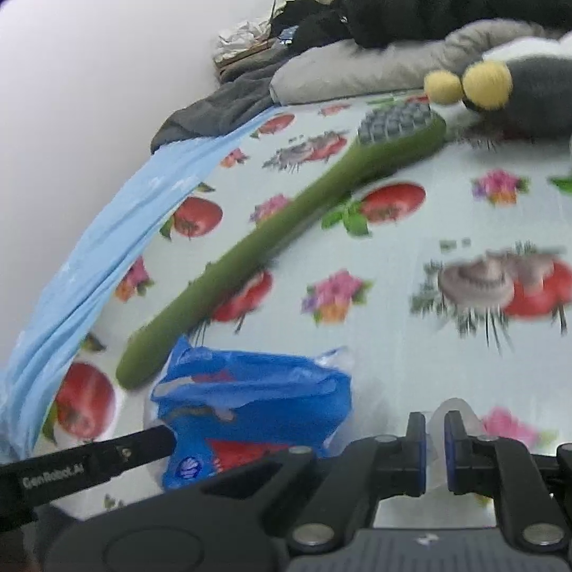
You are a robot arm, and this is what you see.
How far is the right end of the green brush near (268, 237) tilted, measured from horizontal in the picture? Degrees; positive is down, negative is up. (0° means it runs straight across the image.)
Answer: -40
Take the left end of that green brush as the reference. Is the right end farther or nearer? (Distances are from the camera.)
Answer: Farther.
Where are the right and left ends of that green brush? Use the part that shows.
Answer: (441, 115) and (119, 384)
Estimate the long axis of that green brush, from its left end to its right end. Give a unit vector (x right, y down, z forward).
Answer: [0.73, -0.65, 0.20]
